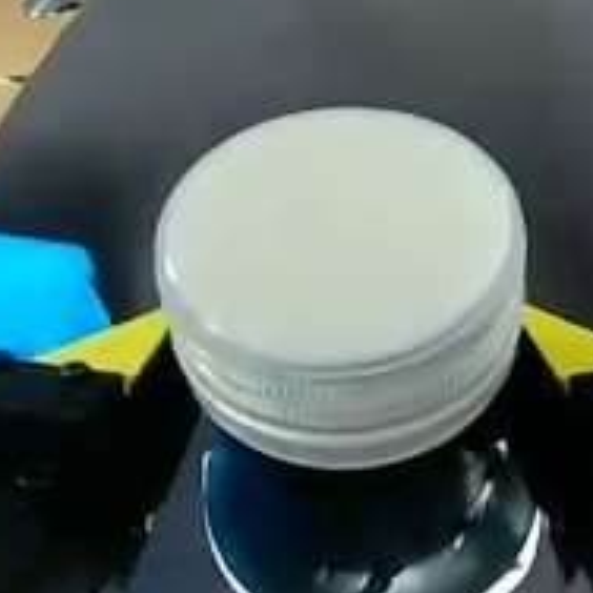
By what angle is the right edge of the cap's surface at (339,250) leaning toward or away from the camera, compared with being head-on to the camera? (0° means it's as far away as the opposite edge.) 4° toward the camera
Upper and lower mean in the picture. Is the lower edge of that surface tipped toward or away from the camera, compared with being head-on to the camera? toward the camera
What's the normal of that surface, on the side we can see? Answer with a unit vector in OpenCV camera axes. [-0.11, -0.49, -0.86]
